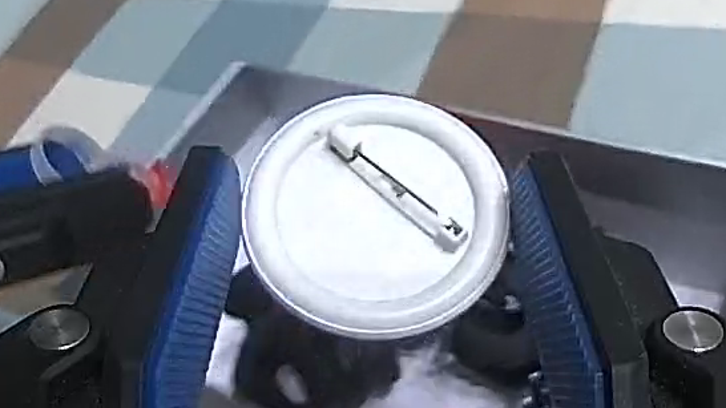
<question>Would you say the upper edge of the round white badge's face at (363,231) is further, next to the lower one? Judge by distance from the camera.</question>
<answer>Yes</answer>
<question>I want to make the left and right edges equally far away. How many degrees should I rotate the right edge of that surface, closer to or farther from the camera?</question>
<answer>Turn it farther from the camera by 4°</answer>
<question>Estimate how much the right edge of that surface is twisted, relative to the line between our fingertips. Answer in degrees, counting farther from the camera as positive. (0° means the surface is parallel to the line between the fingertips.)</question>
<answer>-3</answer>
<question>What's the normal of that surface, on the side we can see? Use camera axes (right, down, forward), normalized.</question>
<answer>x=-0.07, y=-0.33, z=-0.94</answer>
